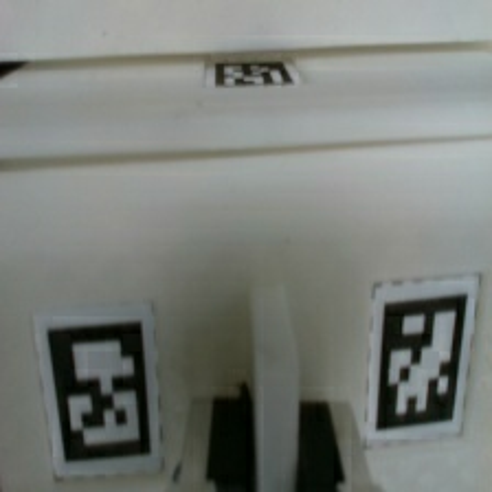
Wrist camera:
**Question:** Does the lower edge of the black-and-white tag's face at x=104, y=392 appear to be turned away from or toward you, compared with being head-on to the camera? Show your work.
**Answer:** Normal (right, down, forward): x=0.15, y=0.40, z=-0.90
Result: Away.

